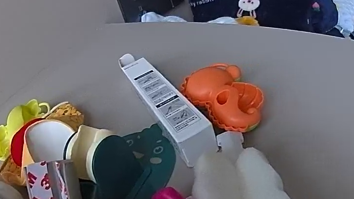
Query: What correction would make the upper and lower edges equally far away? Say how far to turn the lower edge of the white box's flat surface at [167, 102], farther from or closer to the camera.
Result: Turn it 54° farther from the camera.
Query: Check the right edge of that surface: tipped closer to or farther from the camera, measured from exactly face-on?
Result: Closer to the camera.
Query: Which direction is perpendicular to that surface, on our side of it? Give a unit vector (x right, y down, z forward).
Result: x=-0.29, y=-0.78, z=-0.56
